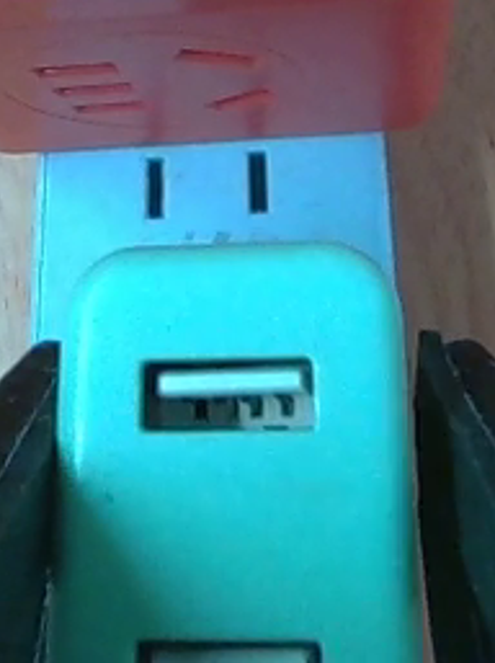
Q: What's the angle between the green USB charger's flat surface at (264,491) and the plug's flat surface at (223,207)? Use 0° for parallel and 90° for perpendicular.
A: 1°
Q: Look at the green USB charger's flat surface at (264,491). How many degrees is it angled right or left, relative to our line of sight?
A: Left by 6°
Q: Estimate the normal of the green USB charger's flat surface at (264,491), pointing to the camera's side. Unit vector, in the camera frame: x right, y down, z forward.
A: x=-0.12, y=0.00, z=-0.99
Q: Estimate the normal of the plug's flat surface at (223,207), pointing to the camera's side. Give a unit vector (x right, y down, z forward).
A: x=-0.14, y=0.01, z=-0.99
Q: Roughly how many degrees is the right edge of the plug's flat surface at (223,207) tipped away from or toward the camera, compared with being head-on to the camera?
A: Toward the camera by 9°
